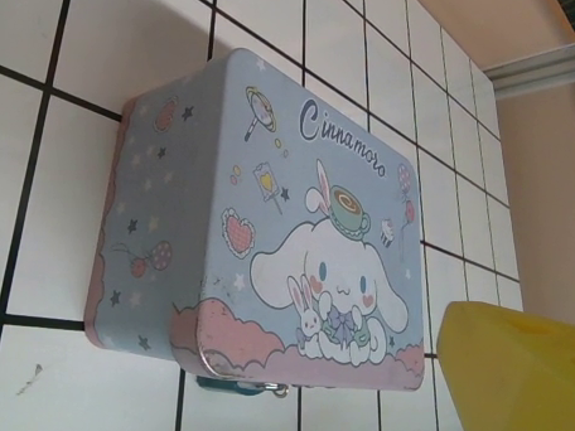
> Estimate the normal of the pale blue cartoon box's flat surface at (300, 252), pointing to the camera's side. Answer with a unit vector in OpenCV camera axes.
x=0.80, y=-0.09, z=-0.59
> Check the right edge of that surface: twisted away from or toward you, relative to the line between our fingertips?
Away.
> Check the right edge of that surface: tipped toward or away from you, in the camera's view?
Away.
